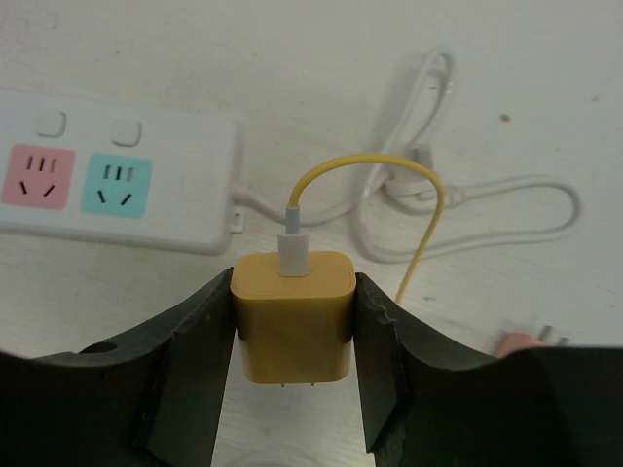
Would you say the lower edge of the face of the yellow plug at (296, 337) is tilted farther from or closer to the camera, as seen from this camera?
farther
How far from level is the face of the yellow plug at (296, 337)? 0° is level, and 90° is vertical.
39°
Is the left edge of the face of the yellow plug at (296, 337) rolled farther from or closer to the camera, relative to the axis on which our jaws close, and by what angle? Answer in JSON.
{"direction": "closer", "degrees": 1}
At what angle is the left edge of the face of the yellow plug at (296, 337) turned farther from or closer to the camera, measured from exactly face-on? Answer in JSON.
{"direction": "farther", "degrees": 2}
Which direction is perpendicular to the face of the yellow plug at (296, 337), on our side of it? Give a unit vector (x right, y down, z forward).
[0.01, 0.51, -0.86]
